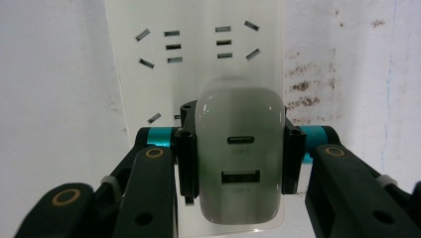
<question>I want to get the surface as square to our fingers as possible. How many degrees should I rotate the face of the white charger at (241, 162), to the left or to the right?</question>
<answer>0°</answer>
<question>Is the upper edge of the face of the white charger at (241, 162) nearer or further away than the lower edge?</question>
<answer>Nearer</answer>
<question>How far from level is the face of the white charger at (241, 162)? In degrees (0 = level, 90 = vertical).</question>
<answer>4°</answer>
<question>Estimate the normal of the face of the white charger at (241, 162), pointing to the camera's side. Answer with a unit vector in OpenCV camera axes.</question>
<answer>x=0.00, y=0.17, z=-0.99</answer>
